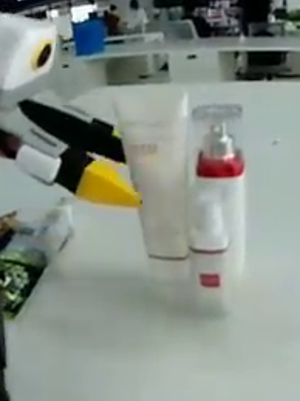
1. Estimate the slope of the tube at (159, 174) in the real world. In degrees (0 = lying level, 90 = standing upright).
86 degrees
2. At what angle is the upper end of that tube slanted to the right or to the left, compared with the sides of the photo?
left by 7 degrees
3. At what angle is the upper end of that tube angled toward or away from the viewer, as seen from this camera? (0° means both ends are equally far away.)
toward by 24 degrees
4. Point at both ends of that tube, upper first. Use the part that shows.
(150, 86) and (170, 261)
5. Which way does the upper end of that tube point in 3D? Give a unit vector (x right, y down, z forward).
x=-0.12, y=-0.89, z=-0.45
